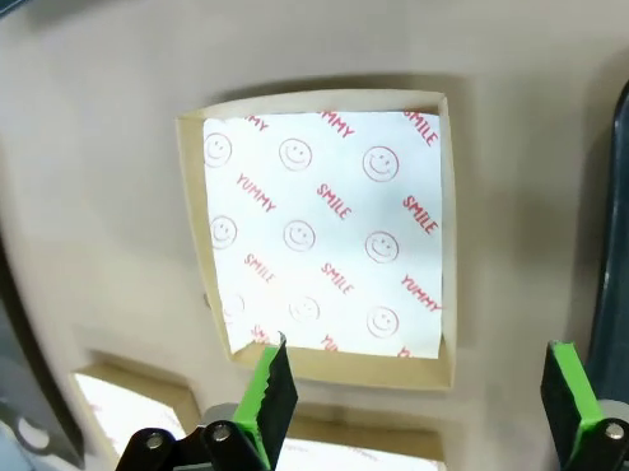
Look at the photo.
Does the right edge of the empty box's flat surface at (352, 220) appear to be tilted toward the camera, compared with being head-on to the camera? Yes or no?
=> yes
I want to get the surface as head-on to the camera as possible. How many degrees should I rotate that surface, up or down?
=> turn it up by 20°
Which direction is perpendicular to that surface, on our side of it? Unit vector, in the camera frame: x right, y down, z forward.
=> (-0.37, 0.36, -0.85)
